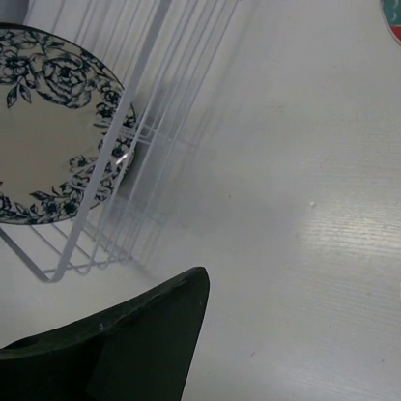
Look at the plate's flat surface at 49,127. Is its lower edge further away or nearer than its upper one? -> Further away.
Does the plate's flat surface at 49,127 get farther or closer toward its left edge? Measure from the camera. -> Closer.
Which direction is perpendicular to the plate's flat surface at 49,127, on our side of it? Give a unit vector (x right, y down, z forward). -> (0.46, 0.41, -0.79)
